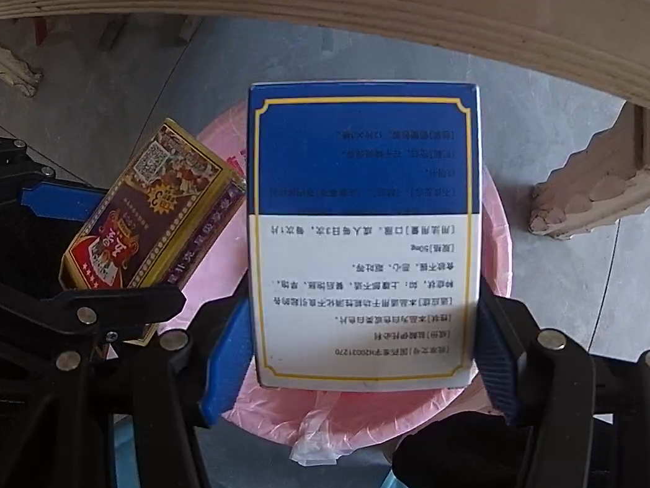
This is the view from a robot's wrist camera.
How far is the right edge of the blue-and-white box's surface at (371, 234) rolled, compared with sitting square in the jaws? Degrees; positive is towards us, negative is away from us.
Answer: 1
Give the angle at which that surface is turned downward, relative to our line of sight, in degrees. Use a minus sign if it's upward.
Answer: 9
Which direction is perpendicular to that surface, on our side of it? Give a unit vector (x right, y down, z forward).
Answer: [-0.12, 0.17, -0.98]
